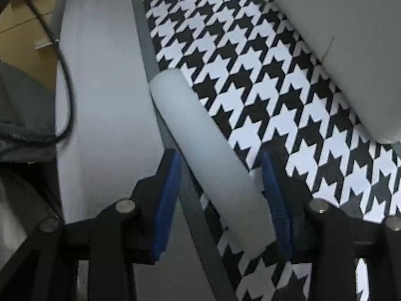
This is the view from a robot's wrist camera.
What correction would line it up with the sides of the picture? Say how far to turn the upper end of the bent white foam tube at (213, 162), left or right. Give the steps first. Ends: upper (160, 72); lower (269, 248)
Result: turn it 32 degrees right
